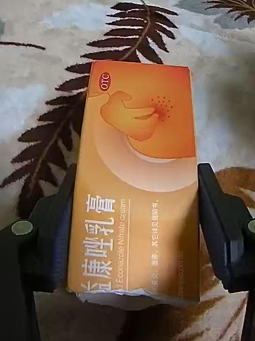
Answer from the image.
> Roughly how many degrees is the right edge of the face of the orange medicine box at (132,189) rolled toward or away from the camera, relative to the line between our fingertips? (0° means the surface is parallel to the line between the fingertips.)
away by 7 deg
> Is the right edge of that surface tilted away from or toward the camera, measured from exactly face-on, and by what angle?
away by 7 deg
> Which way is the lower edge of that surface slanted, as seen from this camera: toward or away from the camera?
toward
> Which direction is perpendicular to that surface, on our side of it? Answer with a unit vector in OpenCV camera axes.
x=0.10, y=-0.37, z=-0.92
